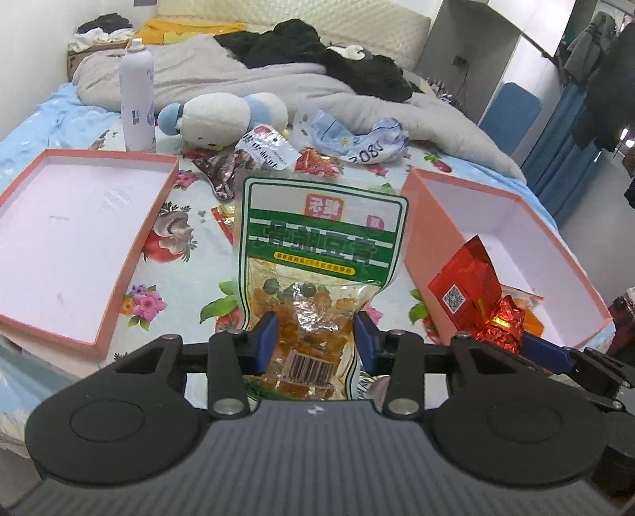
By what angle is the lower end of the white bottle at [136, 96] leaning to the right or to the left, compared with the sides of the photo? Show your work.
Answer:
Ends: lower [141, 154]; upper [137, 37]
Result: 2° to the right
